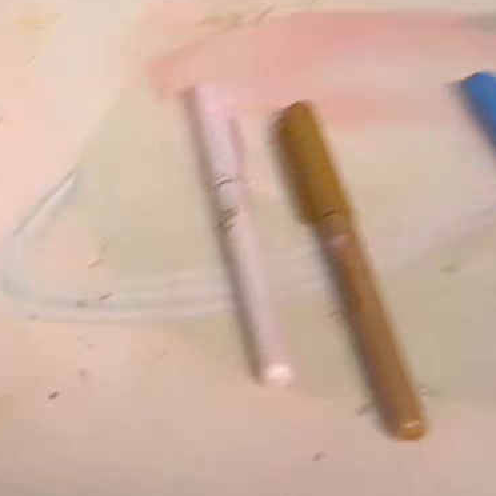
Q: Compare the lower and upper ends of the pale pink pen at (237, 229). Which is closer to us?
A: the lower end
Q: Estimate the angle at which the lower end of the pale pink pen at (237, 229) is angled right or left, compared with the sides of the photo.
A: right by 13 degrees
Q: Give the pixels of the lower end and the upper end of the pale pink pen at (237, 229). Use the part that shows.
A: (272, 386) and (203, 83)
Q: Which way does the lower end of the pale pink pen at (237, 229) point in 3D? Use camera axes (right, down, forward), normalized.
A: x=0.16, y=0.78, z=-0.60
